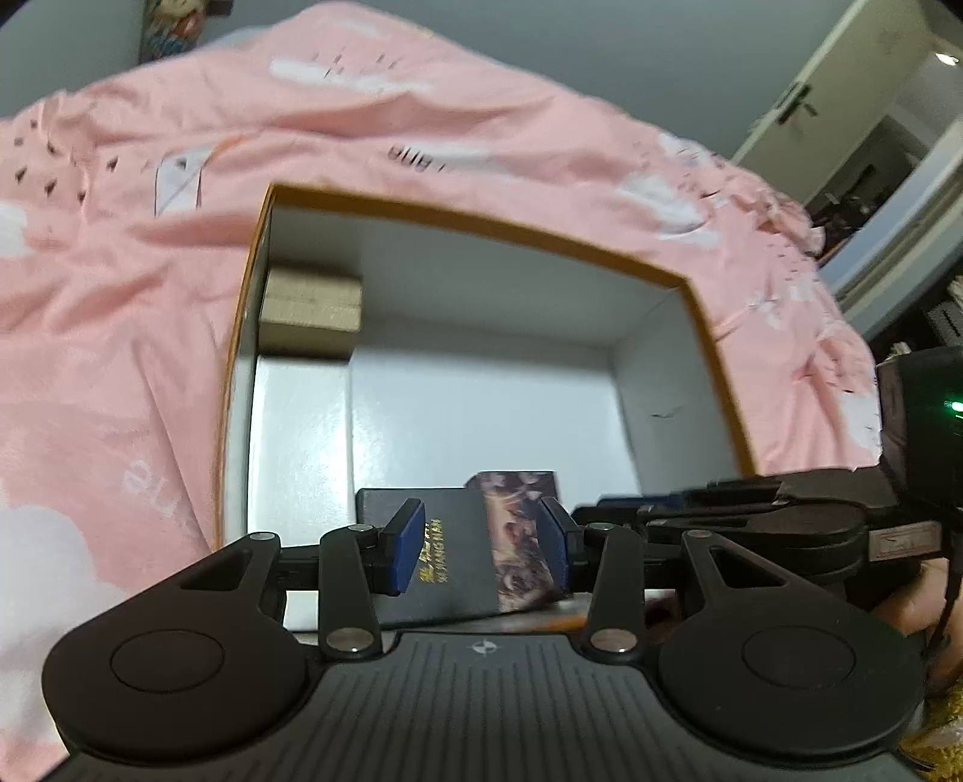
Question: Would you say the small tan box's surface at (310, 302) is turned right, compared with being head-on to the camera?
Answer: yes

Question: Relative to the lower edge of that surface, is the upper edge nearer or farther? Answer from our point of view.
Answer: farther

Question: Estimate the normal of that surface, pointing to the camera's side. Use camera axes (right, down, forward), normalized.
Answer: x=0.45, y=-0.43, z=-0.79

